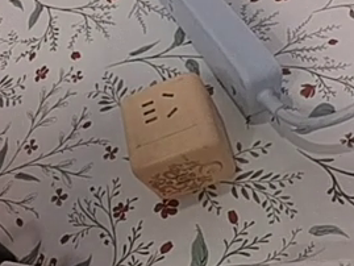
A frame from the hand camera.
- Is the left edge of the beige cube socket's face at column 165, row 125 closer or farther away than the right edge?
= farther away
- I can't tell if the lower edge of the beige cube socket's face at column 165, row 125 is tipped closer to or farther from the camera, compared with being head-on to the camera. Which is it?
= closer to the camera
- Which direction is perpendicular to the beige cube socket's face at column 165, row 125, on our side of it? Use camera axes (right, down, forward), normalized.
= [-0.34, -0.44, -0.83]
